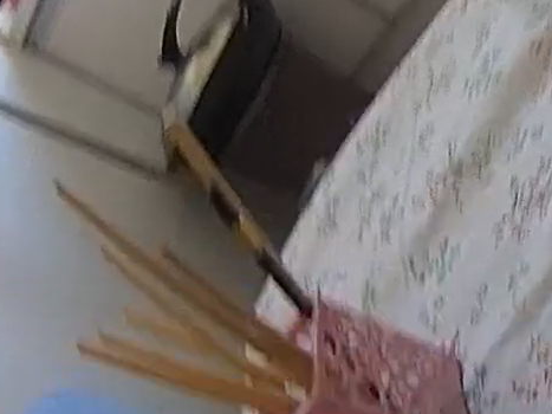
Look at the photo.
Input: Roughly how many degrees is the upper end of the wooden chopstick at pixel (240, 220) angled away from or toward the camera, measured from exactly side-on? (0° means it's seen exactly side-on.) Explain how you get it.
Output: Ends: upper (173, 122); lower (313, 315)
Axis, lower to upper (right, down, forward): [-0.57, -0.74, -0.37]
Result: 21 degrees toward the camera
